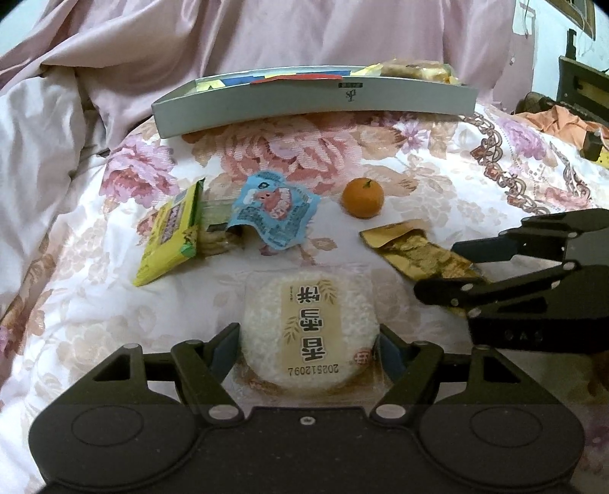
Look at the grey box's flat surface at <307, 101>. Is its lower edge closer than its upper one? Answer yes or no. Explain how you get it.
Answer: Normal (right, down, forward): (0.21, 0.72, -0.66)
Result: no
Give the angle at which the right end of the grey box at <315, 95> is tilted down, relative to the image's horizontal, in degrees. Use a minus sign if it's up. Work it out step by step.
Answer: Ends: right <477, 104>; left <154, 122>
Result: -3
